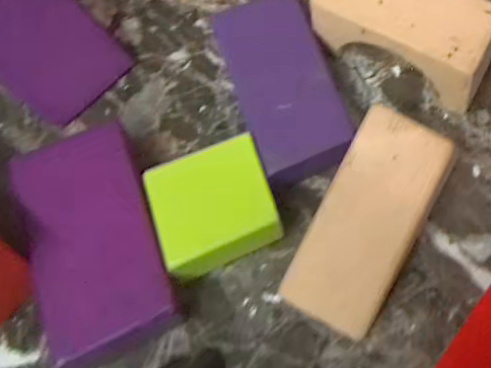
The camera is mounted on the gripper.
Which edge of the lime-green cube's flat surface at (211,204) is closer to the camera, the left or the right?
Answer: right
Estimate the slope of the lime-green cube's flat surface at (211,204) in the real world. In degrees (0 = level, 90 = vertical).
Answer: 2 degrees
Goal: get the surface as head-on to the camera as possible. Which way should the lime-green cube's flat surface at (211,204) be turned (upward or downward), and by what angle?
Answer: turn it 20 degrees down
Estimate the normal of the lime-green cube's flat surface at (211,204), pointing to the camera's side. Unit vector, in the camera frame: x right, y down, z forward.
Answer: x=-0.17, y=-0.35, z=-0.92
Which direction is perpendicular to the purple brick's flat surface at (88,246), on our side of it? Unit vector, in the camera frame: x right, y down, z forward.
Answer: x=-0.15, y=-0.38, z=-0.91
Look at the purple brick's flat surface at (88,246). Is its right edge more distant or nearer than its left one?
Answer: nearer
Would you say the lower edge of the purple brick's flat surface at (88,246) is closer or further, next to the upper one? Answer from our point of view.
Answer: closer
